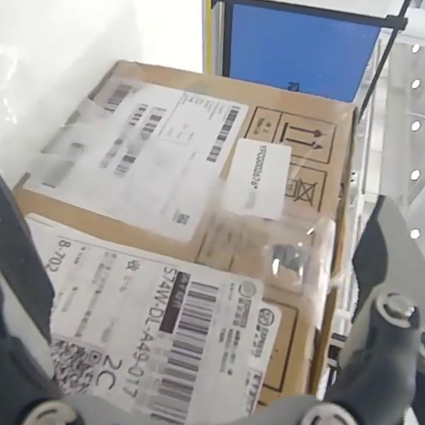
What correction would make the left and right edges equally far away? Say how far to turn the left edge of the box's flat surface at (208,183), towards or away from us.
Turn it 3 deg away from us
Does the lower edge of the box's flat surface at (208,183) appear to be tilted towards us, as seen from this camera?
Yes
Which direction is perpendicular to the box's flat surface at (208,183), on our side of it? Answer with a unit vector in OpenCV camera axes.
(0.06, -0.54, -0.84)
